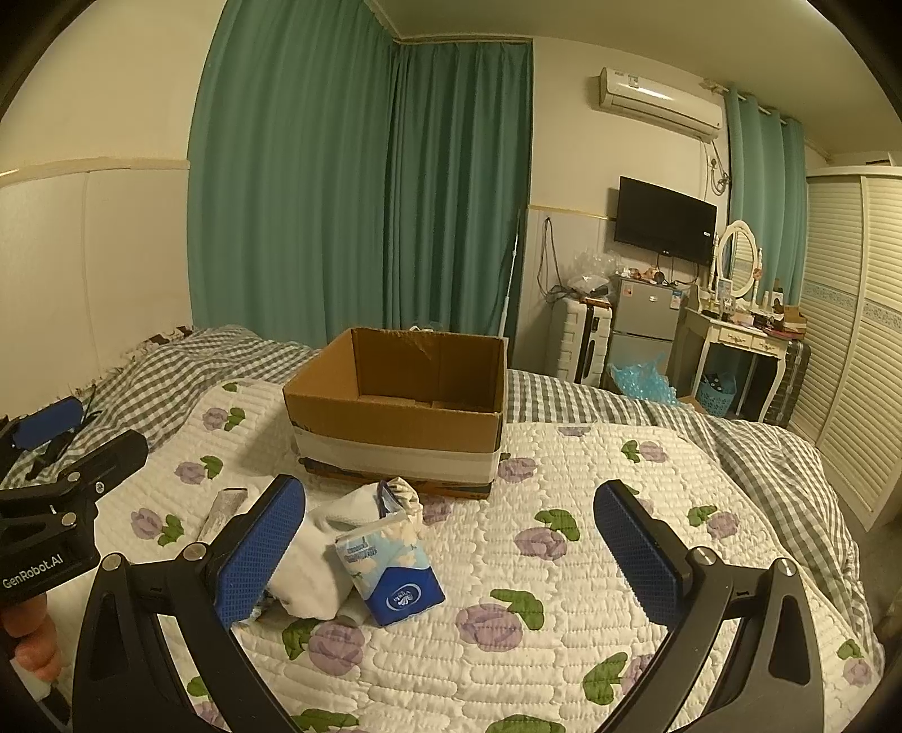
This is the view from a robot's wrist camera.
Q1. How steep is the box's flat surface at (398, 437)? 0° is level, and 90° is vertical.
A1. 86 degrees

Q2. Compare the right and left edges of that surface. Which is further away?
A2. Left

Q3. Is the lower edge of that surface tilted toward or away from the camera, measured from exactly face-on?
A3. Away

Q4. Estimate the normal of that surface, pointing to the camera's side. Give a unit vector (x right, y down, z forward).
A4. (-0.10, 0.43, -0.90)

